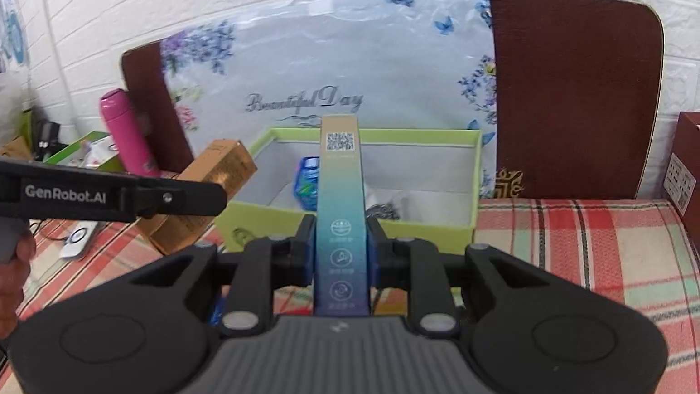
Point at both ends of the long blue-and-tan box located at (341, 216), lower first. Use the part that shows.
(341, 316) and (340, 115)
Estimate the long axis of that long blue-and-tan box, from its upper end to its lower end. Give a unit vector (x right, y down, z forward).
(0.02, 0.76, -0.65)
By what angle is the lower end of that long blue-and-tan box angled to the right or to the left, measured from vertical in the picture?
0 degrees
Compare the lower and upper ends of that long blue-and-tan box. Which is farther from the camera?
upper
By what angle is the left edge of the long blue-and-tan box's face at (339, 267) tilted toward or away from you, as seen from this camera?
away by 3 degrees
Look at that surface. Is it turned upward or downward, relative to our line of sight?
up
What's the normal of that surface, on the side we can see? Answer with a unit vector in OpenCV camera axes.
(-0.03, -0.61, -0.79)
